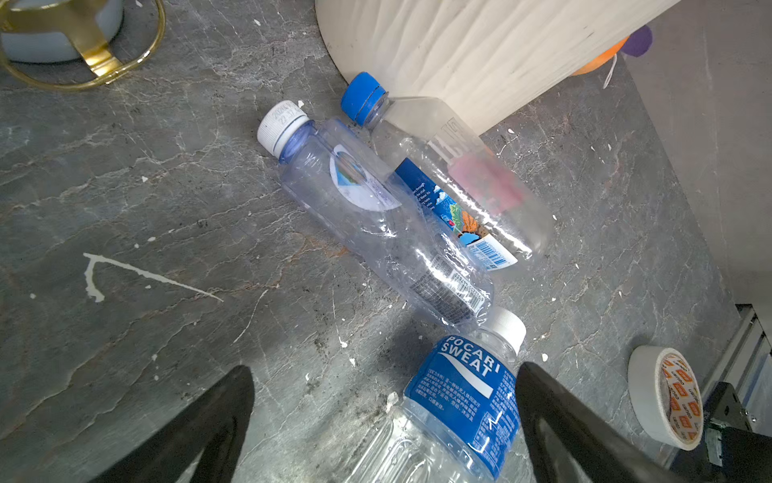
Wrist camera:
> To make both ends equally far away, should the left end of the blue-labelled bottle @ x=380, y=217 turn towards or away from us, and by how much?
turn it away from us by 5°
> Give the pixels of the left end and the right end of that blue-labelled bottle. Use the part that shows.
x=270, y=109 and x=485, y=319
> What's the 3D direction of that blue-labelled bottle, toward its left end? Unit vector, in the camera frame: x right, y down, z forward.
x=-0.74, y=-0.66, z=-0.14
